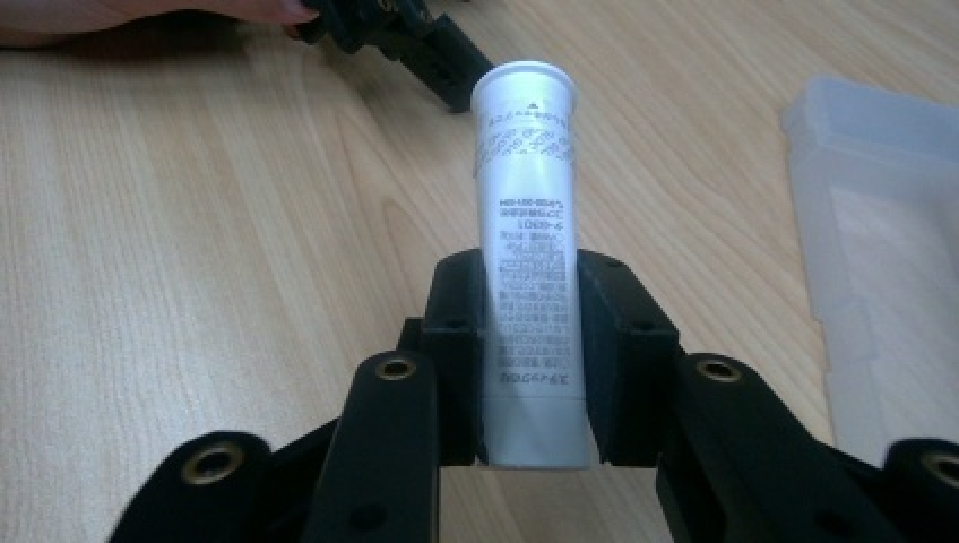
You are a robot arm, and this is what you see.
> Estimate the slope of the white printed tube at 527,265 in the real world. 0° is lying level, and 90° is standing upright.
13°
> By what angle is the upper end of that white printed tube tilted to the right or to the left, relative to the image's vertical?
Left by 1°
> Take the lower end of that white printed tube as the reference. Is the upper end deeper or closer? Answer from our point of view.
Deeper
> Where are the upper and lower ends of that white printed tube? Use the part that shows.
524,61 and 529,467
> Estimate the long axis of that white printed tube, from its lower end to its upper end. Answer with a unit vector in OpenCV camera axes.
x=0.02, y=-0.95, z=0.31
